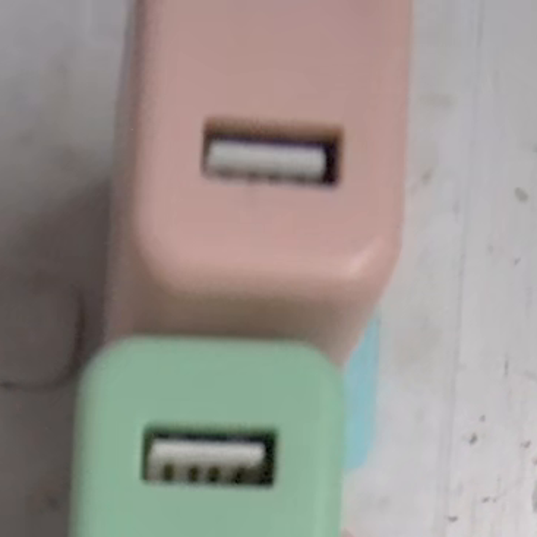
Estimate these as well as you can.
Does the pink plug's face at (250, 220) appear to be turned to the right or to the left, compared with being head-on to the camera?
Right
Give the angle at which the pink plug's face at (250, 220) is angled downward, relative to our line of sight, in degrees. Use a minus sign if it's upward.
-27
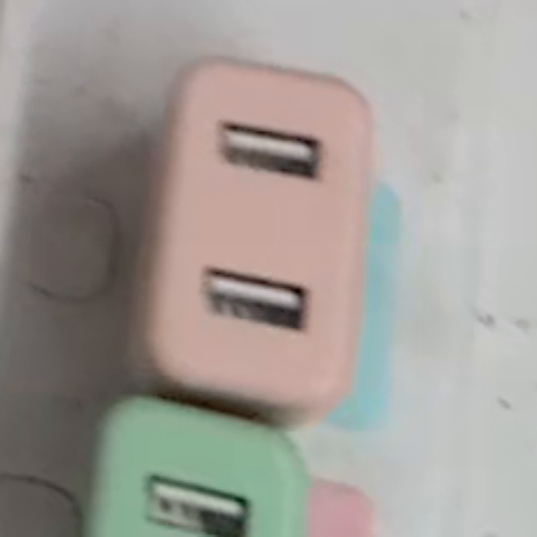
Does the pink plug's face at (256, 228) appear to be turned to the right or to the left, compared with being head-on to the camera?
Right
